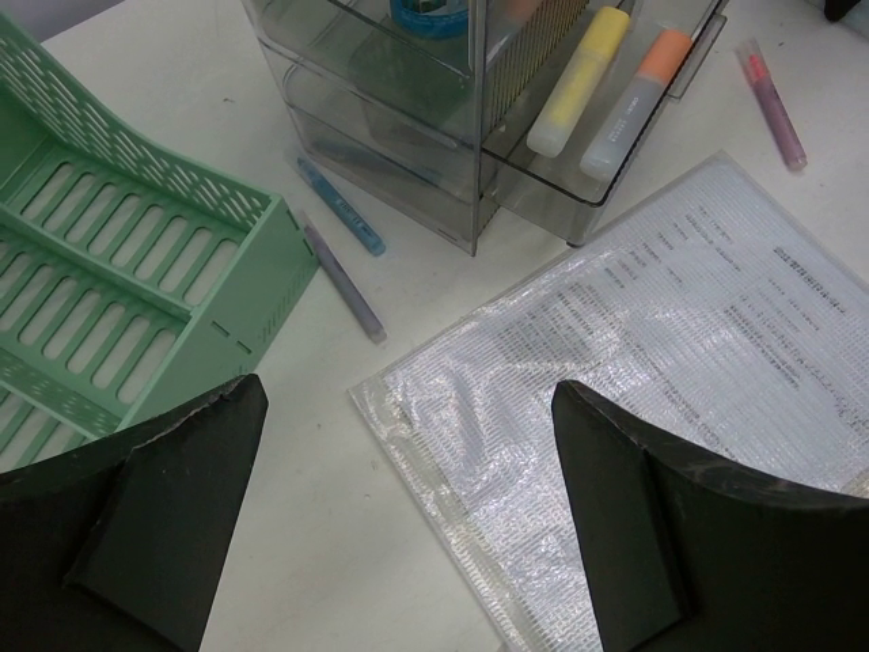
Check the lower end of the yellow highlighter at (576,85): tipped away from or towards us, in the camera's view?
towards
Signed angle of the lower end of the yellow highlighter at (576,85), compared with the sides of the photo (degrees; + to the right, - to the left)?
-30
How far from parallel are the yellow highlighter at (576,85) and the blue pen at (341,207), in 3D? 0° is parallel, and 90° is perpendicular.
69°
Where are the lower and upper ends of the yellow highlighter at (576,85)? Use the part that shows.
(538,152) and (620,9)
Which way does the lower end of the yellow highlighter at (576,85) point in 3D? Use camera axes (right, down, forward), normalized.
x=-0.48, y=0.84, z=-0.24
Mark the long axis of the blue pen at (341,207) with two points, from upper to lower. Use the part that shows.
(297,159) and (382,252)
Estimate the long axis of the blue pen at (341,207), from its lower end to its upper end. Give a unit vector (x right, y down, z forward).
x=-0.64, y=-0.70, z=0.32
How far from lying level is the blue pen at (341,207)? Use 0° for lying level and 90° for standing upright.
2°
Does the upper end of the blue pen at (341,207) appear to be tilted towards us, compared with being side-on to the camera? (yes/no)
no
